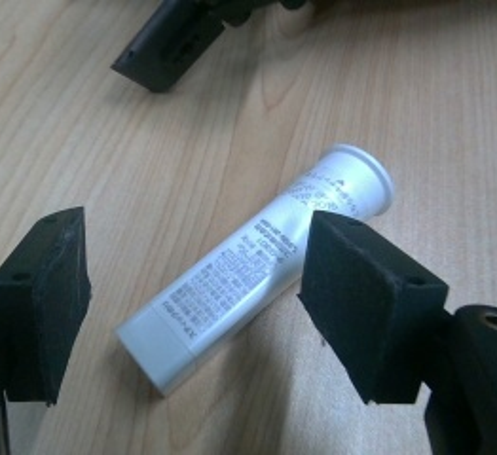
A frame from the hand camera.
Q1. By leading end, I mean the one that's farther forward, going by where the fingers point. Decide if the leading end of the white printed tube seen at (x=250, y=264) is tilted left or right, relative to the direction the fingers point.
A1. right

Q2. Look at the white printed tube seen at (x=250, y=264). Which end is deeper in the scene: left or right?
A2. right

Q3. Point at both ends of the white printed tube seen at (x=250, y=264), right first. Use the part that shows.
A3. (x=365, y=150) and (x=143, y=370)

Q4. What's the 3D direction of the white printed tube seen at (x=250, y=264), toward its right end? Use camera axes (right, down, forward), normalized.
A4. x=0.65, y=-0.63, z=0.41

